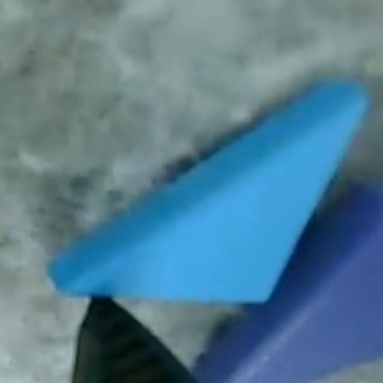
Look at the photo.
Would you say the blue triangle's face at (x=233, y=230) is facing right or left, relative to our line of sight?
right
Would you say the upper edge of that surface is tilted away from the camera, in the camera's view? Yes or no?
no
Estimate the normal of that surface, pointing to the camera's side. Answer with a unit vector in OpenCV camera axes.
[0.39, 0.55, -0.73]
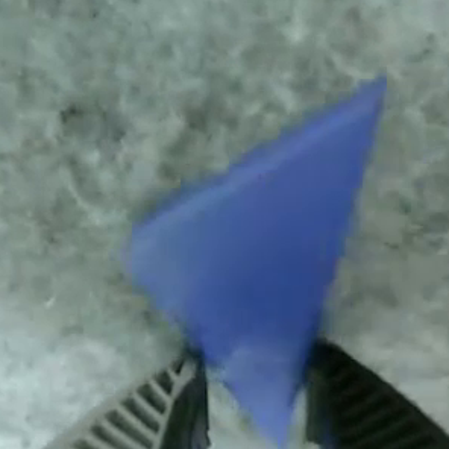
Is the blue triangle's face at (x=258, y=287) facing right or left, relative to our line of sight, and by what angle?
3 degrees right
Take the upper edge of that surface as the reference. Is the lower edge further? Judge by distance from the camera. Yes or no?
yes
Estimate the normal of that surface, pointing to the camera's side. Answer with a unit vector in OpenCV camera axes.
[0.00, 0.41, -0.91]
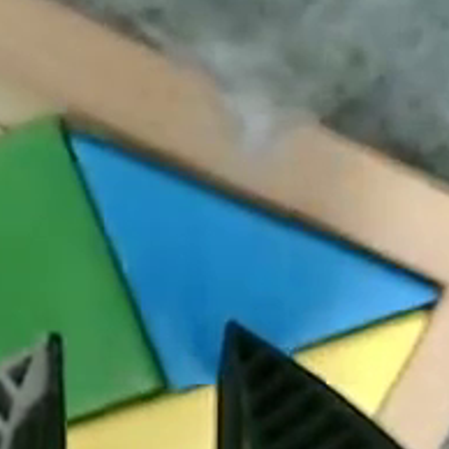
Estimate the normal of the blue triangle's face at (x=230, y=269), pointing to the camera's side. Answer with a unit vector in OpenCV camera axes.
[0.11, 0.23, -0.97]
